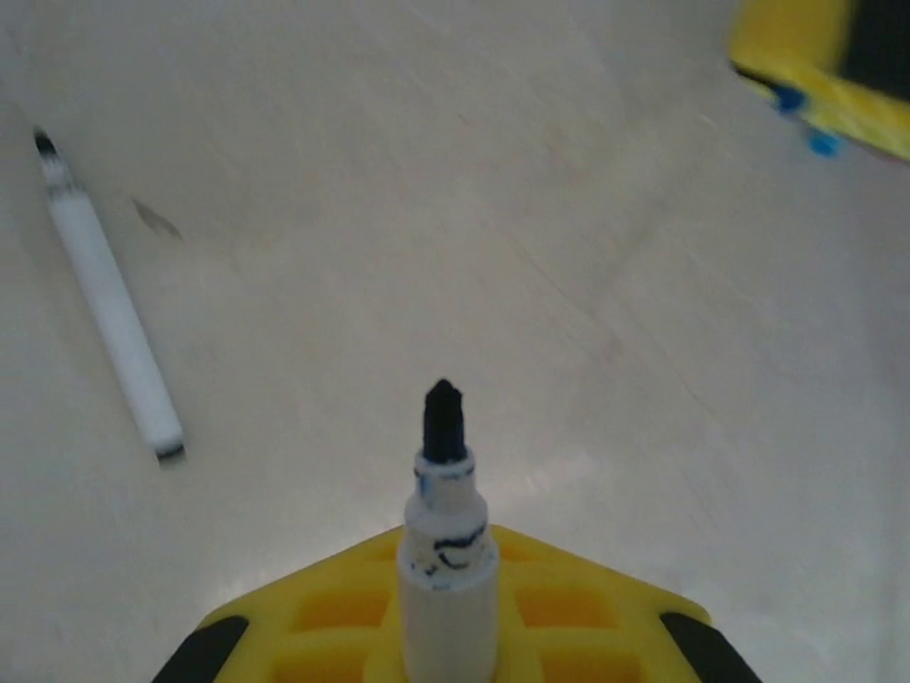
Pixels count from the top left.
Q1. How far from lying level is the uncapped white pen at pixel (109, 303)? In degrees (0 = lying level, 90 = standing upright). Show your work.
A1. Ends: upper (38, 128); lower (172, 456)
Axis, lower to upper (right, down, forward): x=-0.26, y=-0.94, z=-0.22
Up: x=0.31, y=0.17, z=-0.93
Result: 2 degrees

